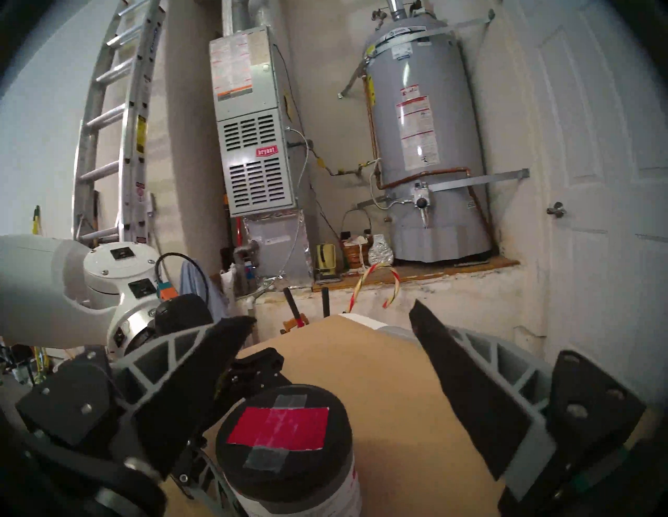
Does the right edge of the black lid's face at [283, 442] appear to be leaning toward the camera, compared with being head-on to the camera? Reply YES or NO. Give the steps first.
Normal (right, down, forward): [-0.14, -0.96, -0.23]
Result: YES
